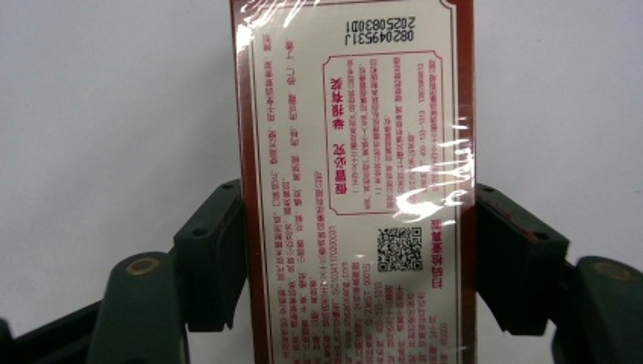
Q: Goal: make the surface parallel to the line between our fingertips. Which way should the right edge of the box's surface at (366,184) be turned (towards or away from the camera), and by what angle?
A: Turn it away from the camera by 1 deg.
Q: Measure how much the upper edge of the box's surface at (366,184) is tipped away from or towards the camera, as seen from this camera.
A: Towards by 4 deg.
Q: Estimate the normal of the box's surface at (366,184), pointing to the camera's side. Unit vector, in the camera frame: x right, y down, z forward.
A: (-0.03, 0.07, -1.00)
